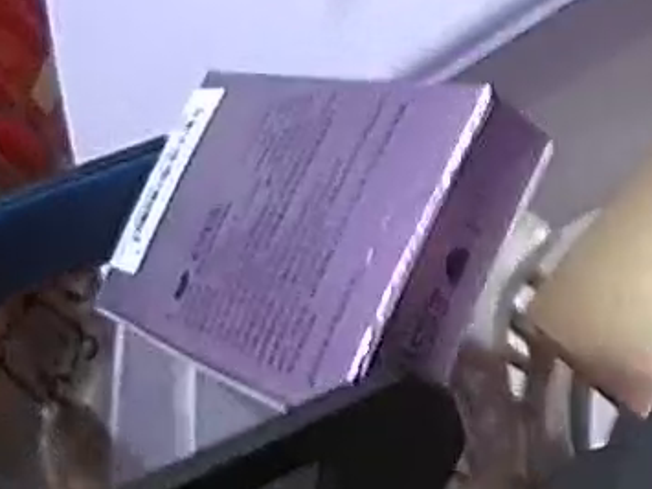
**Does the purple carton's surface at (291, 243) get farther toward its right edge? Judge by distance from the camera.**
No.

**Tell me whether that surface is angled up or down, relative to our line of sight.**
Up.

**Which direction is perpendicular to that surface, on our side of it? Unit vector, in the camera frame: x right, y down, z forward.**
[-0.73, -0.43, -0.54]

